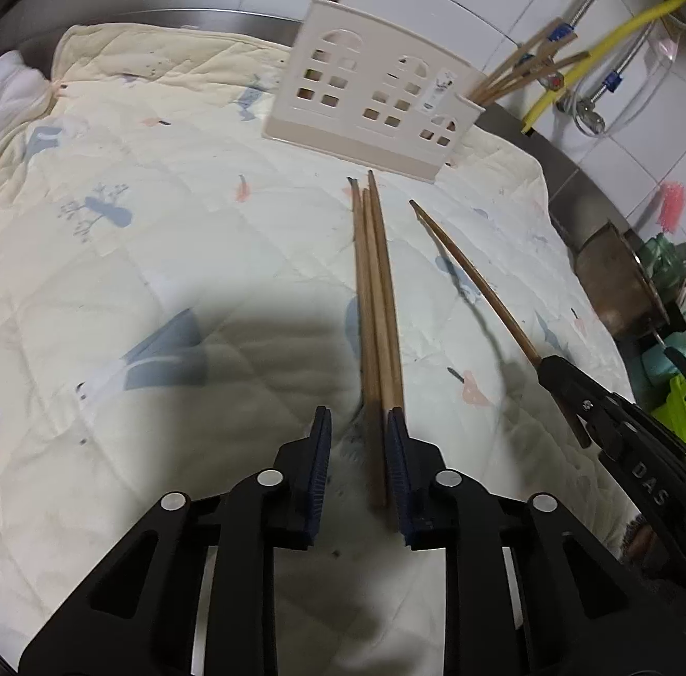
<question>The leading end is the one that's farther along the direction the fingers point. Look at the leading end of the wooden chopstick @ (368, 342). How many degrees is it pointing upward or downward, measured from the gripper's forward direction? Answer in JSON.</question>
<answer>{"direction": "up", "degrees": 42}</answer>
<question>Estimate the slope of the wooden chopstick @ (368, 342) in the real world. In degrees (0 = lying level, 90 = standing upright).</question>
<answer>0 degrees</answer>
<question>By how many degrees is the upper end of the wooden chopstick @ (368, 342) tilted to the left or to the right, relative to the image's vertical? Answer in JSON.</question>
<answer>{"direction": "left", "degrees": 4}</answer>
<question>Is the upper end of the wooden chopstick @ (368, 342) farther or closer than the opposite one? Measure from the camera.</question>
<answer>Farther</answer>
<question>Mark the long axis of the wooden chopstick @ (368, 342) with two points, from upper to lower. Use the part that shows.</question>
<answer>(355, 177) and (379, 507)</answer>
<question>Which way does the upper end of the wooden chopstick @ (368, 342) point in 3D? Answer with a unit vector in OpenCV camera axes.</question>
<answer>x=-0.02, y=-0.85, z=0.53</answer>
